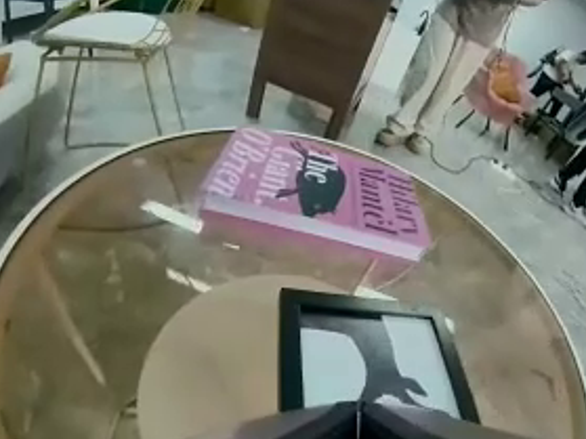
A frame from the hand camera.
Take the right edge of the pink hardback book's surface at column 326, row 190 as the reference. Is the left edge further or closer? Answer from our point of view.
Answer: closer
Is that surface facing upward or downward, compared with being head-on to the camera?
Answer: upward
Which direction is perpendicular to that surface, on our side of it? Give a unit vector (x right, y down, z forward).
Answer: x=0.24, y=-0.74, z=-0.63
